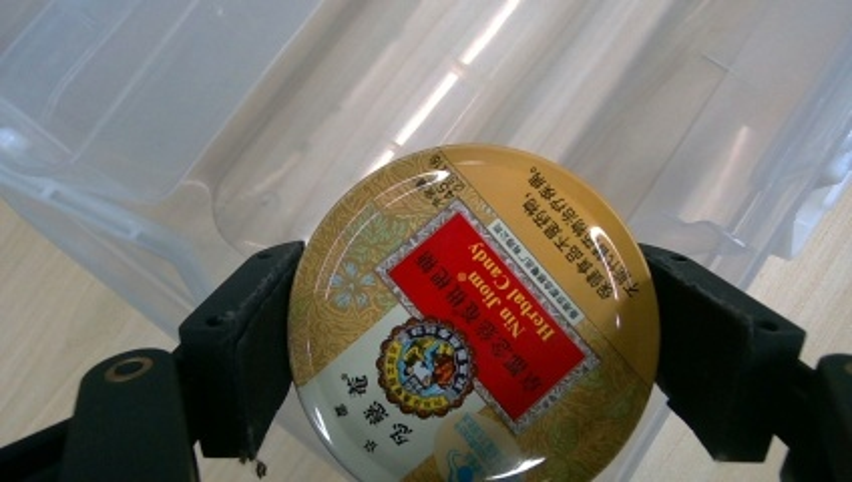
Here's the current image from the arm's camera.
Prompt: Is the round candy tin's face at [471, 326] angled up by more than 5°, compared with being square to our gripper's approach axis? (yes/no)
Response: Yes

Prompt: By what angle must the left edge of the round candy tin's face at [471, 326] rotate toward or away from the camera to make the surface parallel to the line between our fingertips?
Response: 0°

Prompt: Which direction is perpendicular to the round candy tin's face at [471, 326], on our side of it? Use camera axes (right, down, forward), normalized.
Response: [-0.01, -0.06, -1.00]

